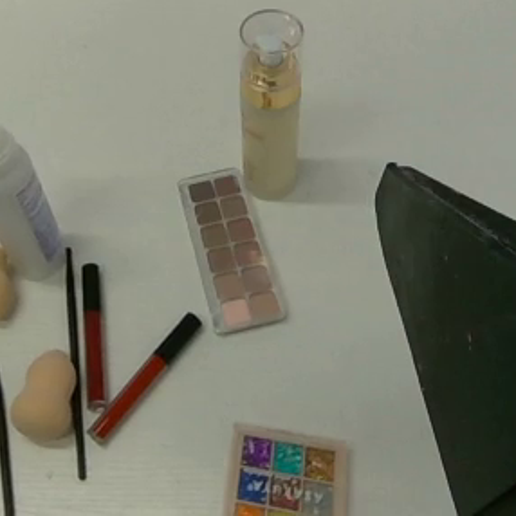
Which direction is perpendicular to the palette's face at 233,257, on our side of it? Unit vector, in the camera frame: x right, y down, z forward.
(0.00, -0.47, -0.88)
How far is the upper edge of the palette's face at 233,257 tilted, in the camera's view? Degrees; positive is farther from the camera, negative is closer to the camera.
28
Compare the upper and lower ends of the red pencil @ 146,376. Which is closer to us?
the lower end
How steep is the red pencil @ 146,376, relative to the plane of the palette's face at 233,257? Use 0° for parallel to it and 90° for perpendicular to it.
0 degrees
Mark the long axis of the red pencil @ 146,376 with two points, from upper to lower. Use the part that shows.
196,317 and 94,438
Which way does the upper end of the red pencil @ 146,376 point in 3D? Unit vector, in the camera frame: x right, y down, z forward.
(0.60, -0.71, 0.37)
